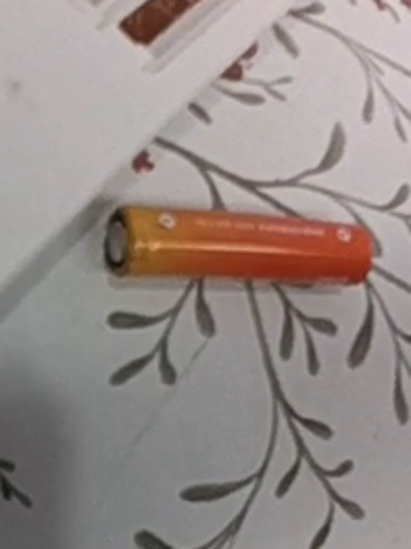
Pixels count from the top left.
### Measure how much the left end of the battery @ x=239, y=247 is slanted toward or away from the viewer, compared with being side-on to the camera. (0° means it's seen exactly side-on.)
33 deg toward the viewer

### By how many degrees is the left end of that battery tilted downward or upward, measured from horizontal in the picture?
4 deg upward

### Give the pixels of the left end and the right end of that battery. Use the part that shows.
x=105, y=240 and x=374, y=259

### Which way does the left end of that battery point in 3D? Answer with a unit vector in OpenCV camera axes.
(-0.88, -0.03, -0.48)

